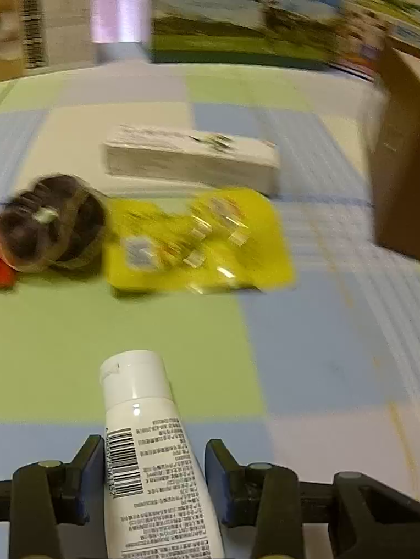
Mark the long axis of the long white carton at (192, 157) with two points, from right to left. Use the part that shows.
(281, 169) and (103, 152)

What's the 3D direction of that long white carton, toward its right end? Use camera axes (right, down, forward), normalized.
(0.99, 0.12, 0.04)

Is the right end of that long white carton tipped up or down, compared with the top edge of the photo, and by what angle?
6° down

